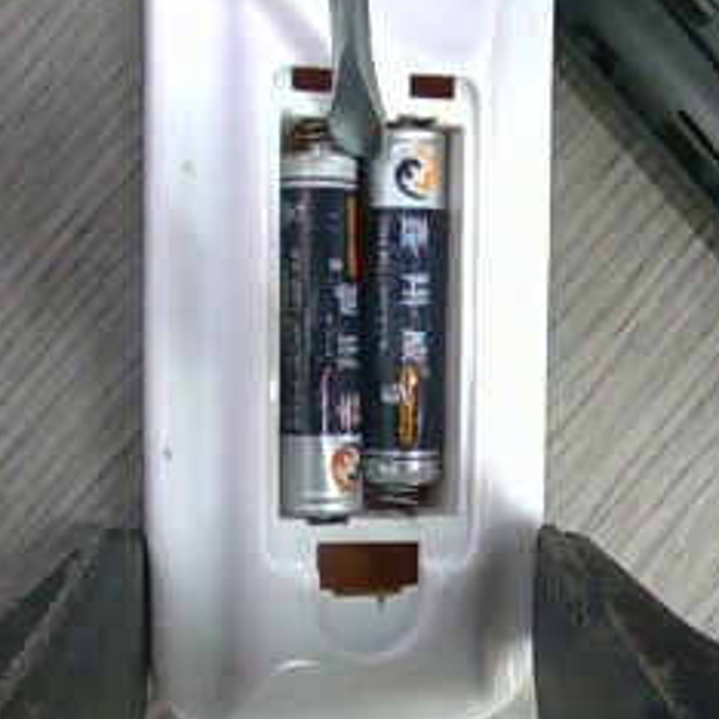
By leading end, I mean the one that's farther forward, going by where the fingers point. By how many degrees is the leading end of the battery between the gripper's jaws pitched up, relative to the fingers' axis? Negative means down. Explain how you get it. Ends: upper [315, 124]; lower [325, 520]
Axis, lower to upper (right, down, forward): (-0.02, -1.00, -0.07)
Fingers: (0.00, -0.74, 0.67)
Result: 46
